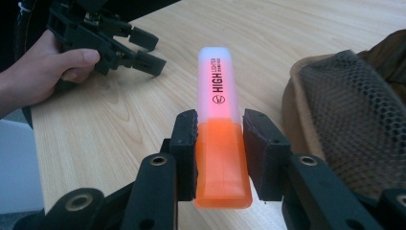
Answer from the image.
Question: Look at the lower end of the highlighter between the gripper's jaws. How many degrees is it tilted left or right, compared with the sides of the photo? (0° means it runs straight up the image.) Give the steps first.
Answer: Ends: lower (x=220, y=208); upper (x=218, y=46)
Result: right by 1°

